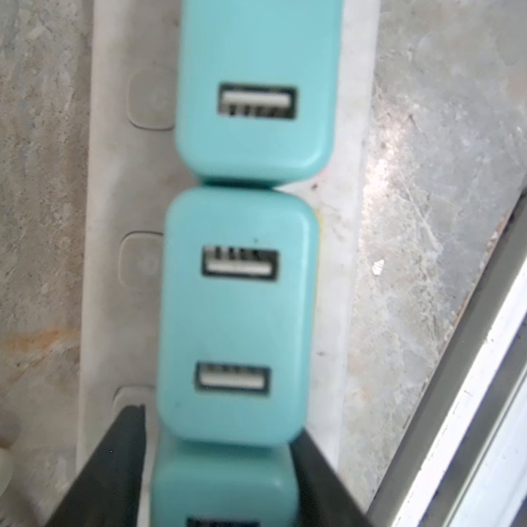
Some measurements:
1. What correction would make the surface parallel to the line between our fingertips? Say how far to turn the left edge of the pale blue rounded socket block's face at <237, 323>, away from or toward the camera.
Turn it toward the camera by 3°
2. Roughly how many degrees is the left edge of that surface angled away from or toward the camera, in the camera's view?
Toward the camera by 2°
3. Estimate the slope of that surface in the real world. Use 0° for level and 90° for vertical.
2°
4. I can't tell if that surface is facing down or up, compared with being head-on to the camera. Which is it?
Down
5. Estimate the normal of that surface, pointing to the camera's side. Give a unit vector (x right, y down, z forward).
(0.10, 0.19, -0.98)
